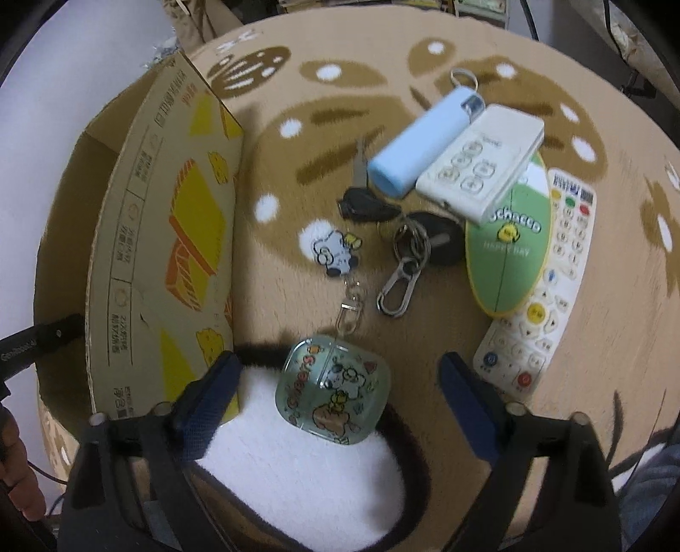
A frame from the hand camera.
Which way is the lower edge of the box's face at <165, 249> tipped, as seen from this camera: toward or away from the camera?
Toward.

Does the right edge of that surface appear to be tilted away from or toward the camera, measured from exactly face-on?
Away.

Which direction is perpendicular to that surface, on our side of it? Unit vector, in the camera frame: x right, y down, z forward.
(0.98, -0.11, -0.15)

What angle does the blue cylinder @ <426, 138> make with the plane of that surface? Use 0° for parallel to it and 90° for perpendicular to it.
49 deg.

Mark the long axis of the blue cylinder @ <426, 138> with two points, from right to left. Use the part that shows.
<477, 91> and <375, 187>

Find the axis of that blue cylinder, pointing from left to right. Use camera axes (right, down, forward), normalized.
(0.68, -0.73, -0.01)

